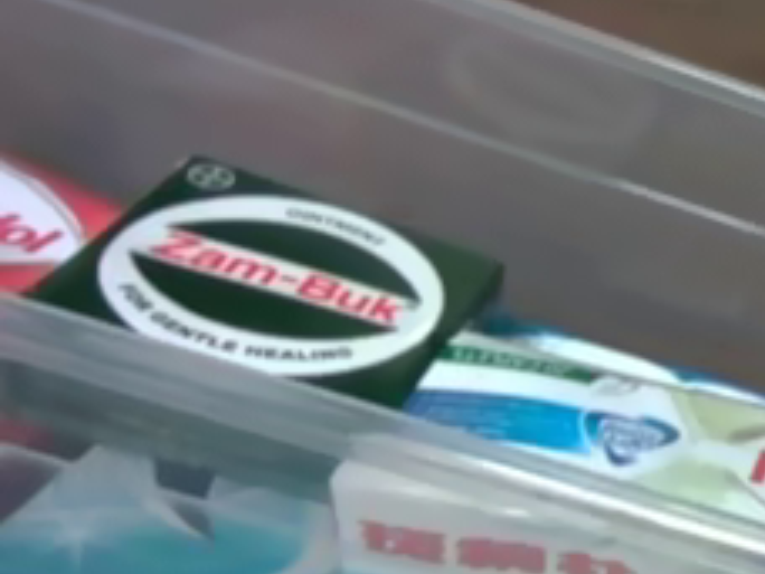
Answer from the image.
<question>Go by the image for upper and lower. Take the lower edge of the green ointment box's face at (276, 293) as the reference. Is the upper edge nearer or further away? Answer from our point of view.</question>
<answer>Further away</answer>
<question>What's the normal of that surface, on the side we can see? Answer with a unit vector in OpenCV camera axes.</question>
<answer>x=0.08, y=-0.78, z=-0.62</answer>
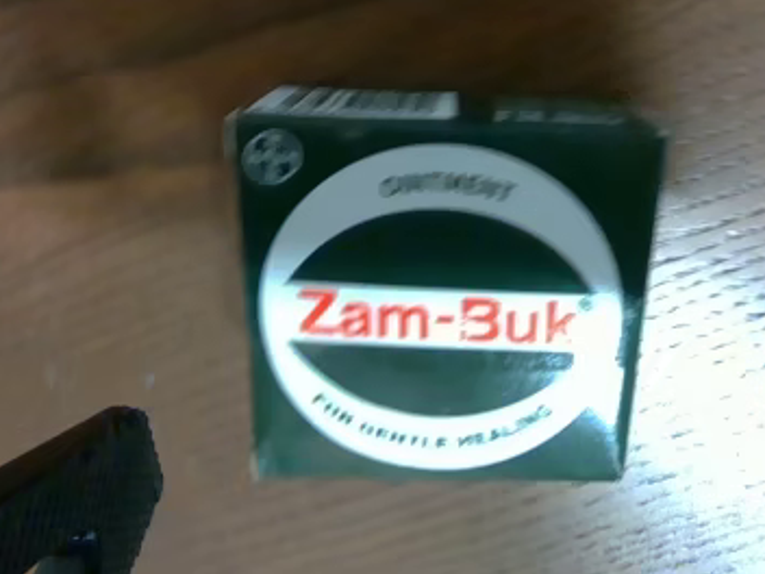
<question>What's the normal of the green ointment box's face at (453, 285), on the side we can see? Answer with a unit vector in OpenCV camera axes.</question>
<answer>x=-0.12, y=0.42, z=-0.90</answer>
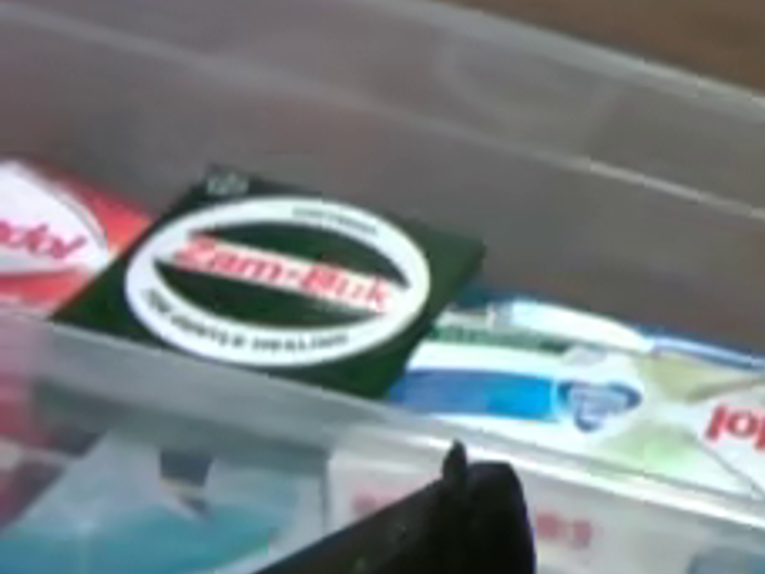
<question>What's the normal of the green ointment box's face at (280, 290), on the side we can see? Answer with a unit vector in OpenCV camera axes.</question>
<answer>x=0.08, y=-0.75, z=-0.66</answer>
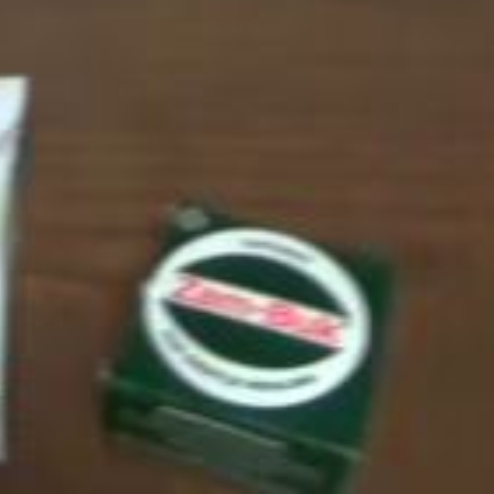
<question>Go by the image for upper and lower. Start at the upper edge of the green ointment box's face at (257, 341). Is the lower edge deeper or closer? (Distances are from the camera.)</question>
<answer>Closer</answer>
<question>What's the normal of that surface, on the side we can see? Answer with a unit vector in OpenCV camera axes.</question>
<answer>x=0.09, y=-0.67, z=-0.74</answer>
